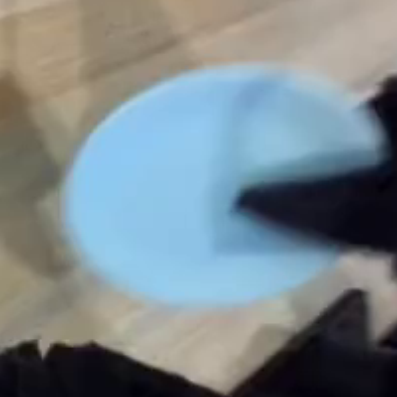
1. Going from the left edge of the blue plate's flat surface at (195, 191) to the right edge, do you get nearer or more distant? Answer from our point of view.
more distant
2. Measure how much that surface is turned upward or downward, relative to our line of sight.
30° down
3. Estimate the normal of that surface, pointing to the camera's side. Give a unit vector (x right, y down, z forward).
[0.14, 0.51, -0.85]
